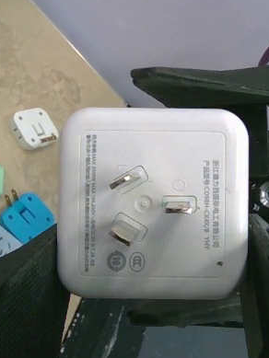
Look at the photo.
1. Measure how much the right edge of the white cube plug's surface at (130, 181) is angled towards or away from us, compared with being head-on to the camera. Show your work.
Normal (right, down, forward): x=-0.13, y=-0.04, z=-0.99
Result: towards by 8 deg
